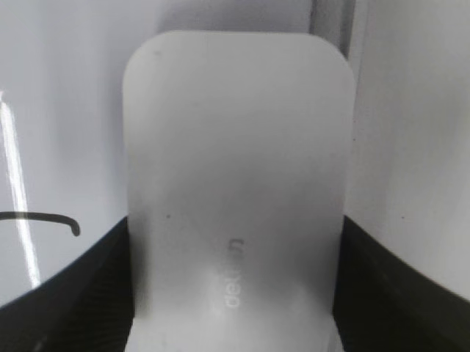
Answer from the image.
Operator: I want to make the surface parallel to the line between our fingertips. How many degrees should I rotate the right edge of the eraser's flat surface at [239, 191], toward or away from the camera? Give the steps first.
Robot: Normal (right, down, forward): x=0.00, y=0.23, z=-0.97
Line between the fingertips: x=1.00, y=-0.01, z=0.02
Result: Turn it 1 degree away from the camera
